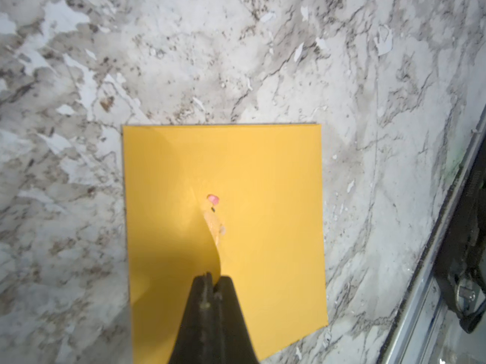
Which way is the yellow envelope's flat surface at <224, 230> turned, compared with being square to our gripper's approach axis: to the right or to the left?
Right

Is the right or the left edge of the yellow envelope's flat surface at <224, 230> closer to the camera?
Left

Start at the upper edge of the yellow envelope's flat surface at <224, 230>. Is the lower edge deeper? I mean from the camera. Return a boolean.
True

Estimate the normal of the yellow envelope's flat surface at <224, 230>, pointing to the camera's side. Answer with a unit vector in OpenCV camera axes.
(0.60, 0.12, -0.79)

